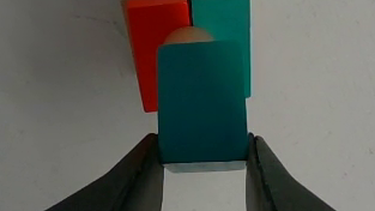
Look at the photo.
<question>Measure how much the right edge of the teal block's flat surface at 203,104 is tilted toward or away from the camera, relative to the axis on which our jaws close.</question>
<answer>1° toward the camera</answer>
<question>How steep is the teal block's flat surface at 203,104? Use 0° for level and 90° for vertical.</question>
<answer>38°</answer>
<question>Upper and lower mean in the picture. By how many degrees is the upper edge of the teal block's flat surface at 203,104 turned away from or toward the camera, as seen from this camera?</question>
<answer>6° away from the camera</answer>
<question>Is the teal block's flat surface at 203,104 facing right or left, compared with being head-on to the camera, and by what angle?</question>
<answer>3° left</answer>
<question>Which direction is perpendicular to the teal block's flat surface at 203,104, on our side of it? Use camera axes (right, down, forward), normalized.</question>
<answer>(-0.09, -0.11, -0.99)</answer>
